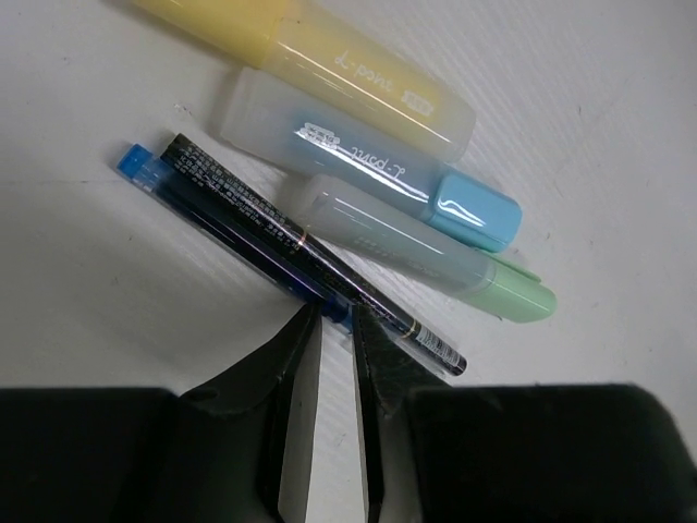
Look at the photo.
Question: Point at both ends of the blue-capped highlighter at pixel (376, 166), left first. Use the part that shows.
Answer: (232, 97) and (516, 233)

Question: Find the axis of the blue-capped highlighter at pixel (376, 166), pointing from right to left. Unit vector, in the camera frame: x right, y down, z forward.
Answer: (-0.87, -0.31, -0.39)

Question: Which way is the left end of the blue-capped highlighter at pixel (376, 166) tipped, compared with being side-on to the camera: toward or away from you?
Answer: toward me

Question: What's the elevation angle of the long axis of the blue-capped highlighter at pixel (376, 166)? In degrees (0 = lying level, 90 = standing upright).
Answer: 3°

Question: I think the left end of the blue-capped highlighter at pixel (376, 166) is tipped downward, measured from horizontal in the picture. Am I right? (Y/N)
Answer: N

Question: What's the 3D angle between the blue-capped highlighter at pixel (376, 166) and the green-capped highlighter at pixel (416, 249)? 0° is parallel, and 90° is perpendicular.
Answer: 4°

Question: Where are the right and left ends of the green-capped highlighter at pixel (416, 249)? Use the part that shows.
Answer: (552, 314) and (288, 189)

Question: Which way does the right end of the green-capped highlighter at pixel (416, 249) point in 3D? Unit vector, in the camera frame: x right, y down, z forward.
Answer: (0.83, 0.34, 0.44)

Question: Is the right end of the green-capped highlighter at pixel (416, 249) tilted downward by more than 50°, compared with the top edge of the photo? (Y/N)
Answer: N

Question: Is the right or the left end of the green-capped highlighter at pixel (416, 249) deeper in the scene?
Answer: the right end

